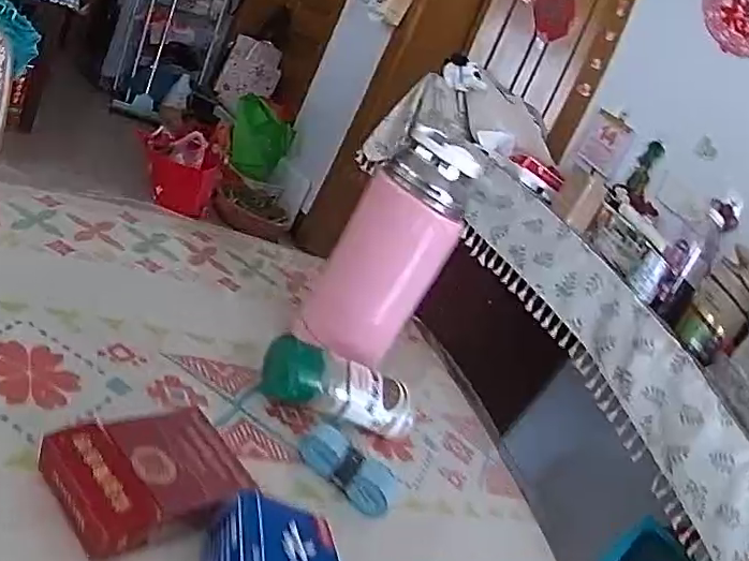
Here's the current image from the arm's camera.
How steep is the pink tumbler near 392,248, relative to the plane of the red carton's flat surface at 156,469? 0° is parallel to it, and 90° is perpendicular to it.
87 degrees

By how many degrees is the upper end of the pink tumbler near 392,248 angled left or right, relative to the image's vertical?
31 degrees right

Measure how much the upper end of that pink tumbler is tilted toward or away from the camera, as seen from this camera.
11 degrees toward

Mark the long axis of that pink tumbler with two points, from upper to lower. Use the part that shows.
454,138 and 324,357

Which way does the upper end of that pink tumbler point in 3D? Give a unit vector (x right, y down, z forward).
x=0.54, y=-0.81, z=-0.24

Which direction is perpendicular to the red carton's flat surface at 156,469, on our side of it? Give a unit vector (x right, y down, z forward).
x=0.54, y=-0.80, z=-0.28

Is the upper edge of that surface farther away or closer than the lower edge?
Farther away

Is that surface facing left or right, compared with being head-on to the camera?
Right

